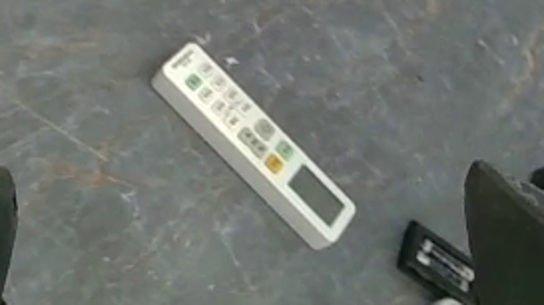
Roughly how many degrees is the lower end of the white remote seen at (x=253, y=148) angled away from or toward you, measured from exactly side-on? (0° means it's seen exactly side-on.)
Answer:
6° away.
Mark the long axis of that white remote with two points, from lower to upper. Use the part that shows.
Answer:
(x=340, y=235) and (x=168, y=61)
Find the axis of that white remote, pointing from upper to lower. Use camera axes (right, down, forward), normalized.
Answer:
[0.70, 0.71, 0.13]
